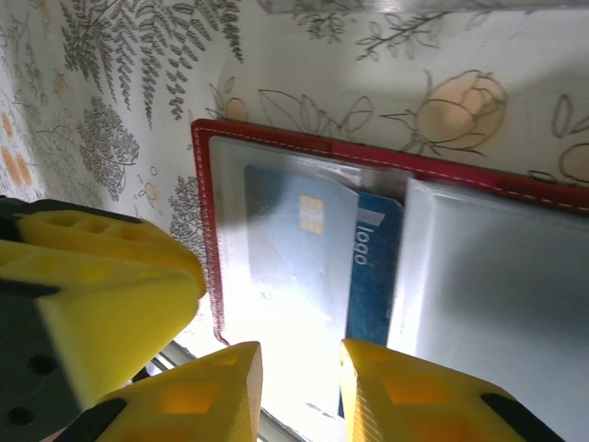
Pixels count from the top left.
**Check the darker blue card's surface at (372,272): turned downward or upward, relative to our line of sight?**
Down

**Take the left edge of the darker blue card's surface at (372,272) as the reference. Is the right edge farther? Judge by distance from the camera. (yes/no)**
No

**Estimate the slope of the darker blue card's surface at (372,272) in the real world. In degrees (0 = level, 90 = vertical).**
1 degree

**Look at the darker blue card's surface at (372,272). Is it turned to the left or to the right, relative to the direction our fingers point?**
Left

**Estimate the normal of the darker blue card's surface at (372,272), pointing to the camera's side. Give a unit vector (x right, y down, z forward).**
(-0.63, 0.34, -0.70)

